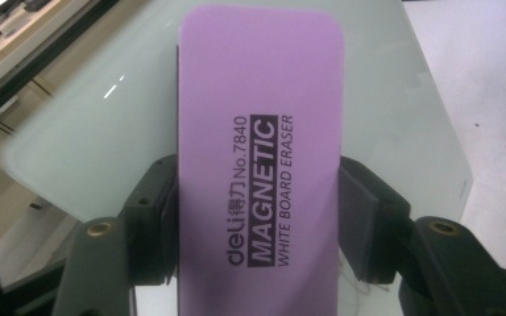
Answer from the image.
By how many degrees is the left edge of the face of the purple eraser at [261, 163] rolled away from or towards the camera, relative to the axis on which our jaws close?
Towards by 6°
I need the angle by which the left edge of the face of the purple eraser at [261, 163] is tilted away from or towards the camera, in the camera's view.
Towards by 12°
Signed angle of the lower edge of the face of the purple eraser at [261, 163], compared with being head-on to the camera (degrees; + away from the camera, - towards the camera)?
4
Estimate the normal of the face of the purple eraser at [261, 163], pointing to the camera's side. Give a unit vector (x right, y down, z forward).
(0.19, 0.05, -0.98)
